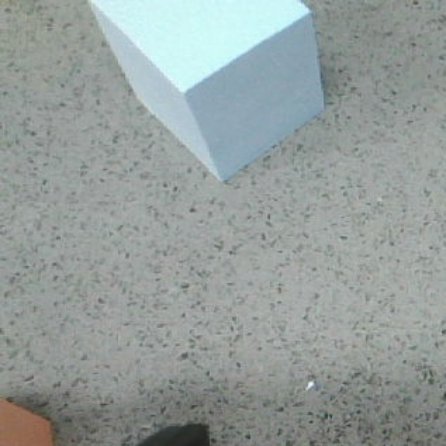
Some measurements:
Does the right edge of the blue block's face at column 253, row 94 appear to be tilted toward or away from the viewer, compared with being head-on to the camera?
away
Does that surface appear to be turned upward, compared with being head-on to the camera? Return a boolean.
false
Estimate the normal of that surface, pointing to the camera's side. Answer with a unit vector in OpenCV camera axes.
[0.59, 0.64, -0.49]
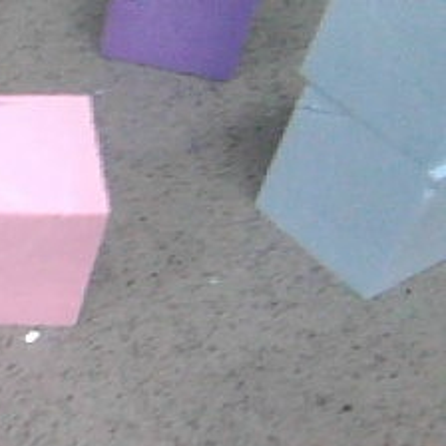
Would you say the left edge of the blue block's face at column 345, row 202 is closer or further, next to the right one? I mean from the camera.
further
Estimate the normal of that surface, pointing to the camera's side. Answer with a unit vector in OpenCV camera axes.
[-0.70, 0.36, -0.62]
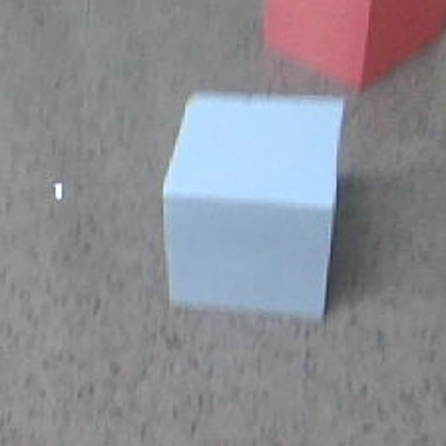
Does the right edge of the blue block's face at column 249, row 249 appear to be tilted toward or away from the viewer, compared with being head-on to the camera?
toward
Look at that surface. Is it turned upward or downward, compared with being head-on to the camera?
down
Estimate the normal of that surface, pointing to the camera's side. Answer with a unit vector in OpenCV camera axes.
[-0.15, 0.69, -0.71]
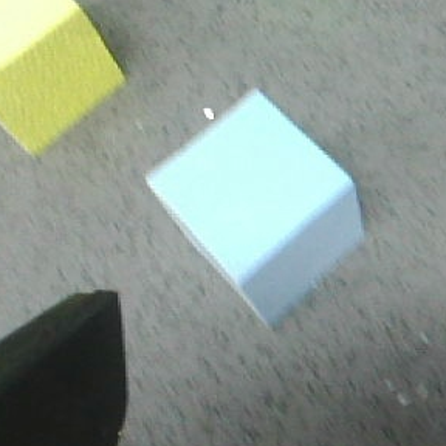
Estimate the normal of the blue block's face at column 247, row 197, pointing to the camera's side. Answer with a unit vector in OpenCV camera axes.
[-0.22, -0.39, -0.89]
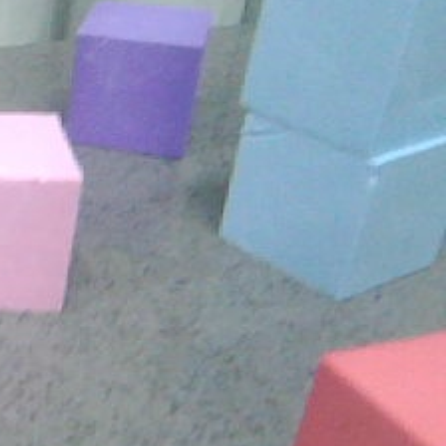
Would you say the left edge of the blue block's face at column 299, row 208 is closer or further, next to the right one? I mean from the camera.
further
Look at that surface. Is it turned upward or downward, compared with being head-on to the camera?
down
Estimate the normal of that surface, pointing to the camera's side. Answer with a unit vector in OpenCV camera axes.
[-0.65, 0.26, -0.72]
